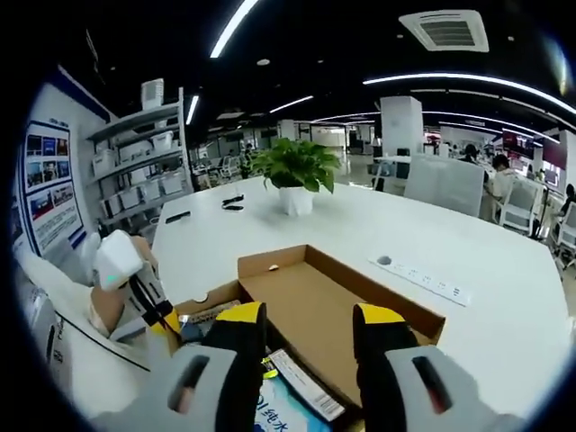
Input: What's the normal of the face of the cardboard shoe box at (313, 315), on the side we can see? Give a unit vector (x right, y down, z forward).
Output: [0.10, -0.96, -0.26]
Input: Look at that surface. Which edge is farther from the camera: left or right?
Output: Right.
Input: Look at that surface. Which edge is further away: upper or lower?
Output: Upper.
